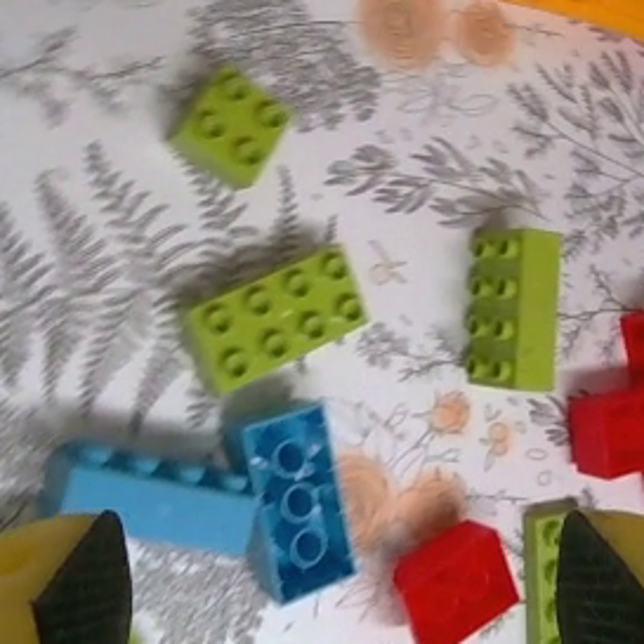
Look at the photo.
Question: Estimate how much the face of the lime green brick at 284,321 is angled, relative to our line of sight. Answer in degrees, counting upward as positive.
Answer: 0

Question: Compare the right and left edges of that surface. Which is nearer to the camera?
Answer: Left.

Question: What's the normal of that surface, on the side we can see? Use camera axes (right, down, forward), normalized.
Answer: (0.43, 0.00, -0.90)

